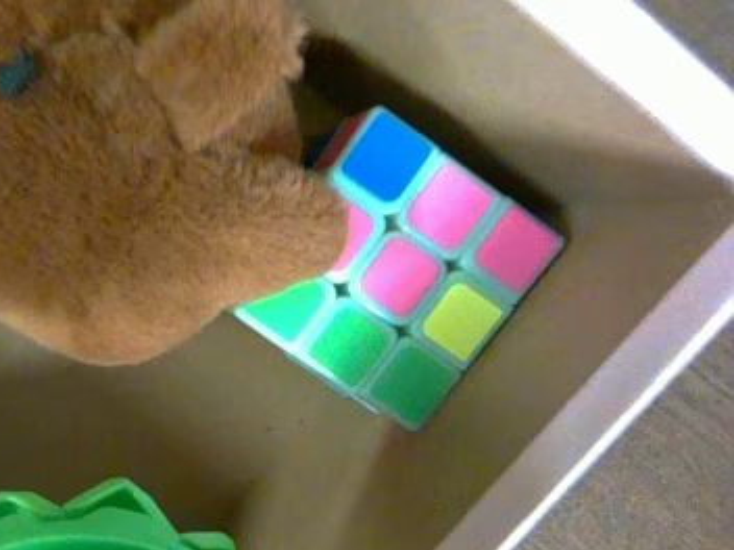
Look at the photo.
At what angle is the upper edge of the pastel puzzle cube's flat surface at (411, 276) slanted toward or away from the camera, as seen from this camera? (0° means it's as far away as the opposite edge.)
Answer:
6° toward
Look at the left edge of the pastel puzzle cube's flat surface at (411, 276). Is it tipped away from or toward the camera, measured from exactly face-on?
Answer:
toward
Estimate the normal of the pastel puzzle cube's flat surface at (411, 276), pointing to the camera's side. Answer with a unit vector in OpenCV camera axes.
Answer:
(0.35, 0.09, -0.93)
